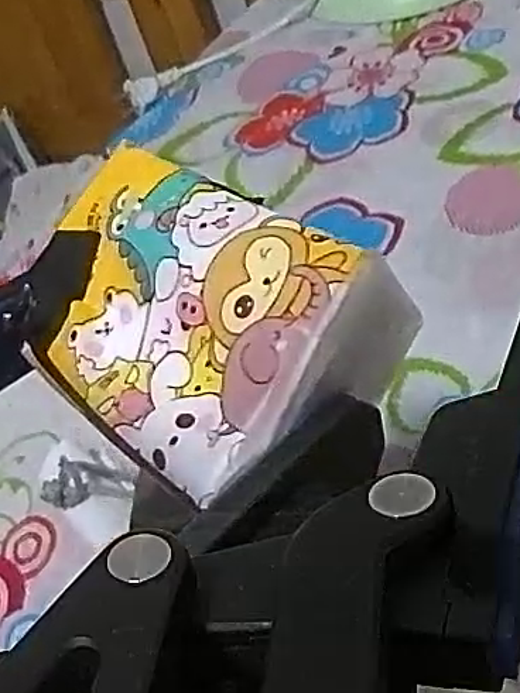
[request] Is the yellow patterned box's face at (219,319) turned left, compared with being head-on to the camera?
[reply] yes
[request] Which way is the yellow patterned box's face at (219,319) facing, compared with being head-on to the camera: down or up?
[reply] up
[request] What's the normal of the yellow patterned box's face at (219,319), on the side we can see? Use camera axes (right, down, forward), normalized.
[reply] (-0.56, -0.31, -0.77)
